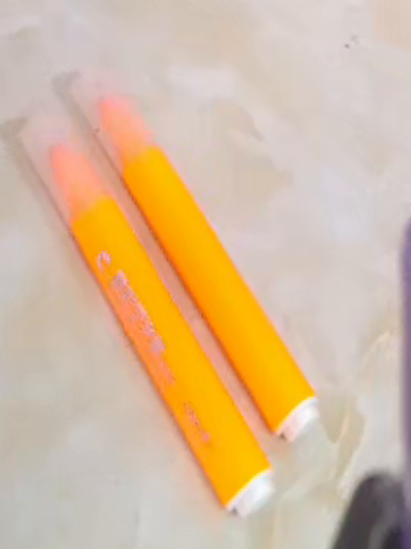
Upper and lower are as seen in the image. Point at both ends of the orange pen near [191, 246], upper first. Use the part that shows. [81, 66] and [304, 431]
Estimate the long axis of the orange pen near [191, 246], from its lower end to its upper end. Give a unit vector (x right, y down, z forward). x=-0.53, y=-0.78, z=0.33
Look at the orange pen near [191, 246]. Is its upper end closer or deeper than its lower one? Deeper
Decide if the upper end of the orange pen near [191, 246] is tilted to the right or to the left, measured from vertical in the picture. Left
